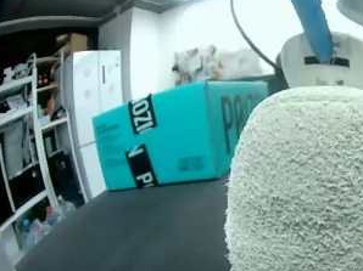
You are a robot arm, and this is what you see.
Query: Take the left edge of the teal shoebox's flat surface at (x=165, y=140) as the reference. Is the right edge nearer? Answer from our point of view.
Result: Yes.
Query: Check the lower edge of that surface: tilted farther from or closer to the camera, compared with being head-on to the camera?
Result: Farther.
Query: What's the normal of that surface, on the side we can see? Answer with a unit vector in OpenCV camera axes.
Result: [-0.50, 0.19, -0.85]
